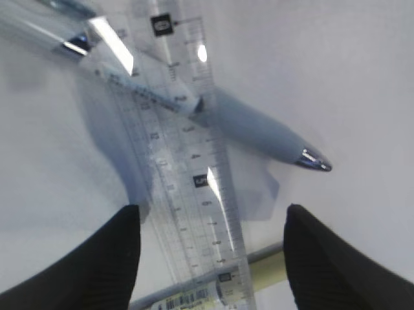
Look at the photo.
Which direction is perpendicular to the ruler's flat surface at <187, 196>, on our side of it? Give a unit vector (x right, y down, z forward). [-0.02, 0.56, -0.83]
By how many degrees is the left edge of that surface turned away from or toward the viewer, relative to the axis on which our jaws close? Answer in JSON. {"direction": "away", "degrees": 1}
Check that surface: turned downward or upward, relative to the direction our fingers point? Down.
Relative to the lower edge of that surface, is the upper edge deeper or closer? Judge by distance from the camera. Closer.
